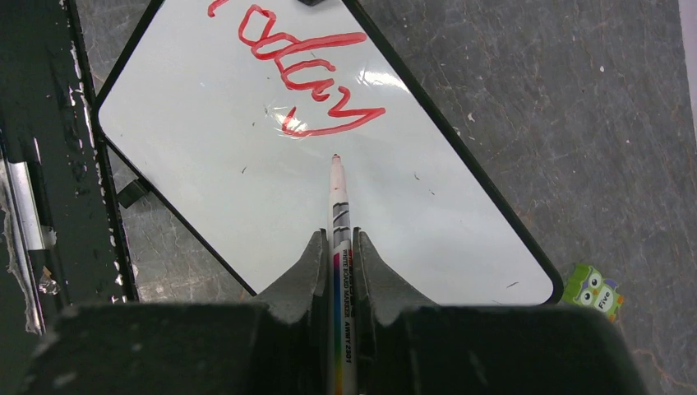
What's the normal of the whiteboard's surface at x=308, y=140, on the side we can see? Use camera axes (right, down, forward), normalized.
[-0.28, 0.44, -0.85]
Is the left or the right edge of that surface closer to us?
right
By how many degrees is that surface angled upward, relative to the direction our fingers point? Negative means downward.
23
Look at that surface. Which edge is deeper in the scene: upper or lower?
lower
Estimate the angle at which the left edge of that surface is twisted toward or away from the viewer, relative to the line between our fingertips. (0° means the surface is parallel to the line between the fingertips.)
17 deg away
